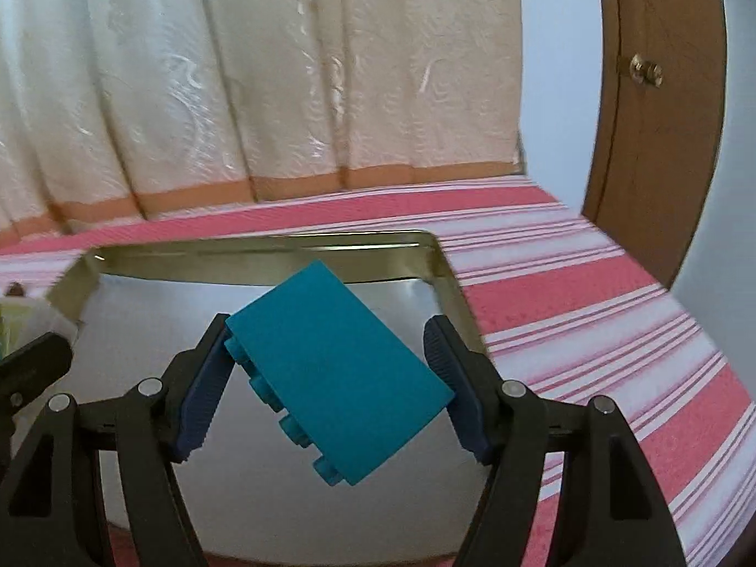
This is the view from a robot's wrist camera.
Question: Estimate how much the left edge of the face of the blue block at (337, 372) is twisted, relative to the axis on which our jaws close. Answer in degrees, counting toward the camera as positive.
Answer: -2

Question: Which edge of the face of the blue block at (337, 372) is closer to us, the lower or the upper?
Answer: lower

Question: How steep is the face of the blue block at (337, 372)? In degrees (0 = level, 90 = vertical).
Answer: 20°

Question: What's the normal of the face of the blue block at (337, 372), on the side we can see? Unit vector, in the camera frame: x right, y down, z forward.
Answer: x=0.08, y=-0.53, z=-0.85

